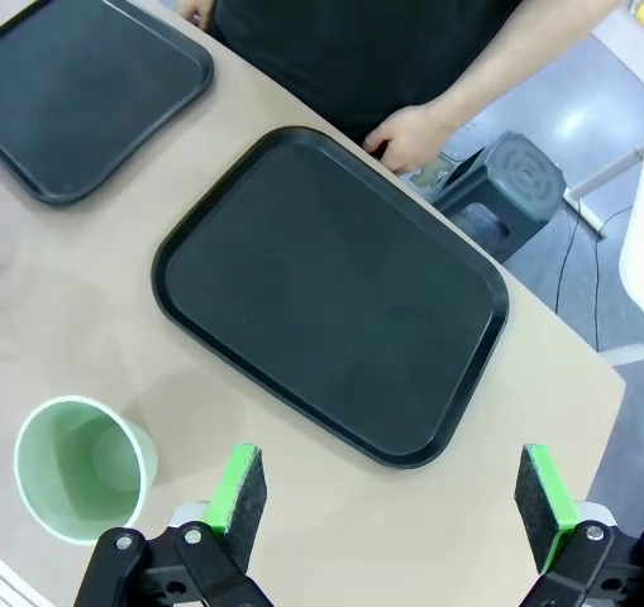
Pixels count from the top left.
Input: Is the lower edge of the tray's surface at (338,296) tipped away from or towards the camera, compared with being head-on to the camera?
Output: towards the camera
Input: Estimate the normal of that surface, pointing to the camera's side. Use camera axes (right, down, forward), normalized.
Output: x=0.23, y=-0.26, z=-0.94
